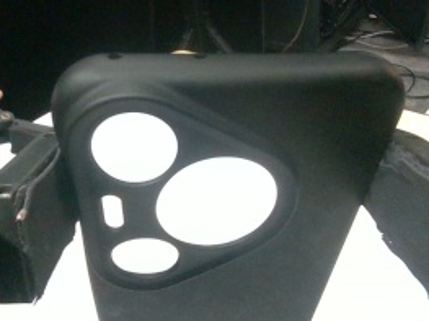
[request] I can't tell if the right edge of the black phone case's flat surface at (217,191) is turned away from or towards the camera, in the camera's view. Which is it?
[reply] Away
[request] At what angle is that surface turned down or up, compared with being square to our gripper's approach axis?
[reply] Down by 9 degrees
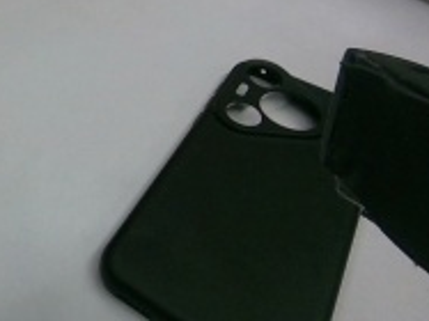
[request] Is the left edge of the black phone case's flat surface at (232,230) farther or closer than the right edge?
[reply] Closer
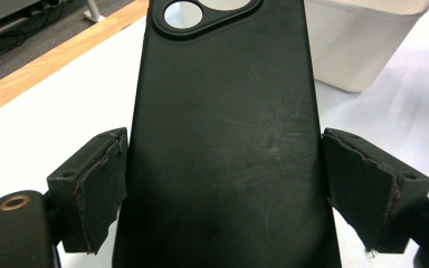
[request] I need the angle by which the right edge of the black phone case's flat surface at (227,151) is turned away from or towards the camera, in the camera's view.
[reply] Away by 4 degrees
